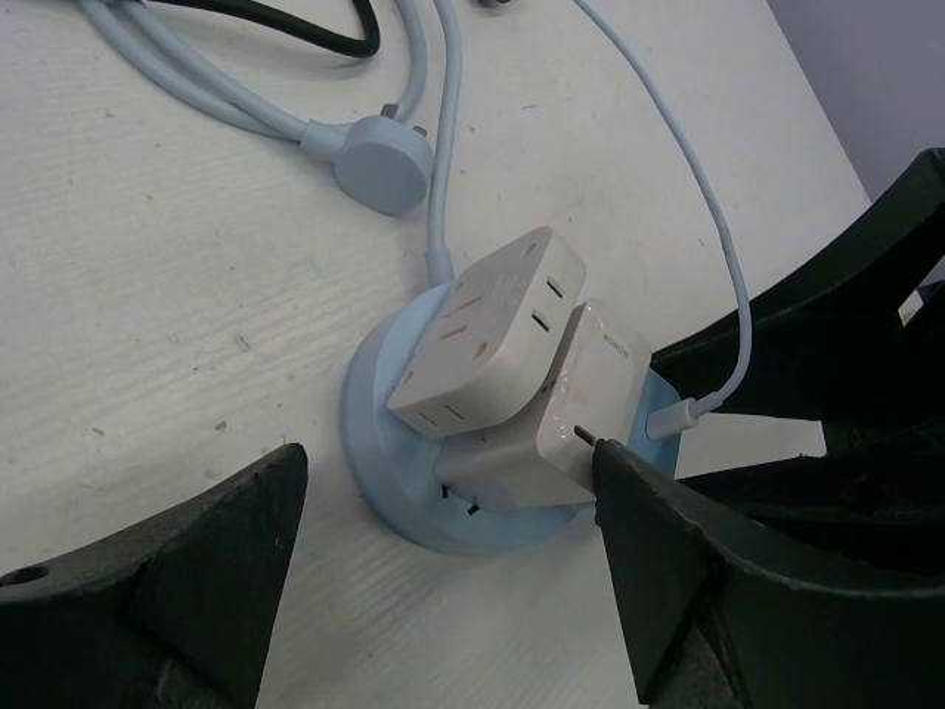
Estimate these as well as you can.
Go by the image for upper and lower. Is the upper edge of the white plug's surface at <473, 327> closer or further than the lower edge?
Further
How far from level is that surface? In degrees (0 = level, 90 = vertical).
83 deg
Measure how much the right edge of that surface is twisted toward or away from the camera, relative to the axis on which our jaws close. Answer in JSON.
{"direction": "toward", "degrees": 44}
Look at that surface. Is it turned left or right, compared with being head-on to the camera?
Left
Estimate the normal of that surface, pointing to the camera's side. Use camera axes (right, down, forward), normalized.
x=-0.69, y=-0.61, z=-0.39
